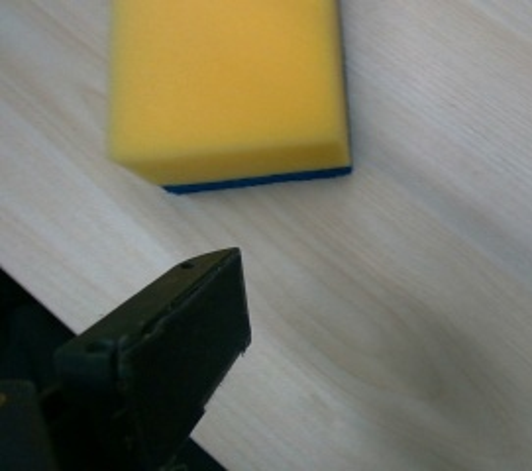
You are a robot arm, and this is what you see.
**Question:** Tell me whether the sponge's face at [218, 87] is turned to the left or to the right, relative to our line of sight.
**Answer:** Left

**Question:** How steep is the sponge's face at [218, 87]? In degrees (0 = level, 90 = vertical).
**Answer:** 2 degrees

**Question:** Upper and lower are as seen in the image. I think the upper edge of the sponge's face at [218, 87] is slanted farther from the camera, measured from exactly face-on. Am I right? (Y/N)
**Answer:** Y

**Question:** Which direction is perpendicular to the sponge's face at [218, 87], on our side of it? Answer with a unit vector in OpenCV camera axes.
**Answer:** (-0.29, -0.18, -0.94)

